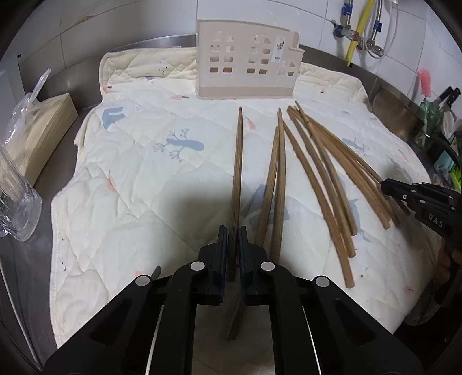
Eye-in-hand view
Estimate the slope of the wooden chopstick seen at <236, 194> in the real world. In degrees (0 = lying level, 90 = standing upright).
1 degree

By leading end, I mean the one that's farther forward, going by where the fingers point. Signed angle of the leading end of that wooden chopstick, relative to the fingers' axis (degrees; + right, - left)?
5

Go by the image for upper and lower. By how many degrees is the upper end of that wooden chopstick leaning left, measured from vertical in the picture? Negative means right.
-4

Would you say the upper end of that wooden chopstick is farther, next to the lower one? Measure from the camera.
yes

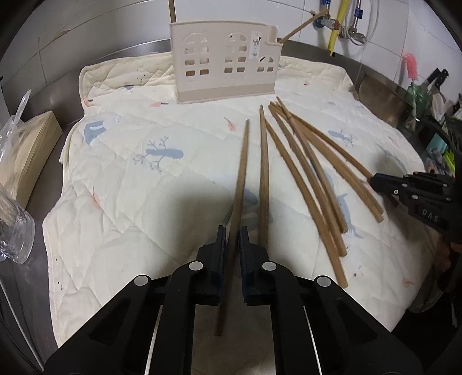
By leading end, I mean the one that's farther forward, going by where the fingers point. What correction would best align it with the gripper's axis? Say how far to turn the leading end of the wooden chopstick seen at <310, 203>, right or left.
turn it right by 14 degrees

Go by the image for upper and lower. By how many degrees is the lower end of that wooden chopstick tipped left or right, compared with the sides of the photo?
right by 26 degrees

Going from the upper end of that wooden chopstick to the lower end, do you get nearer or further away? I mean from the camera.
nearer

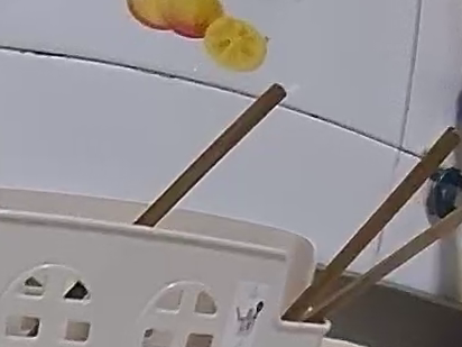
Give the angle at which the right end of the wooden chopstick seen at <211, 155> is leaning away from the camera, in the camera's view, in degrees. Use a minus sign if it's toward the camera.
-3

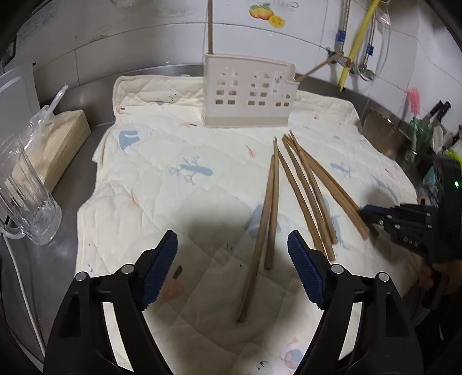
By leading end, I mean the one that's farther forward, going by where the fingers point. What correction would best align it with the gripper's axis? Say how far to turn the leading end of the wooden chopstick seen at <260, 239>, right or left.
turn it left by 17 degrees

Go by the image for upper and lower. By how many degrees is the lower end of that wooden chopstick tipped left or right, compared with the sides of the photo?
left by 11 degrees

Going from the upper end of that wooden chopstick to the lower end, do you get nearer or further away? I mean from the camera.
nearer

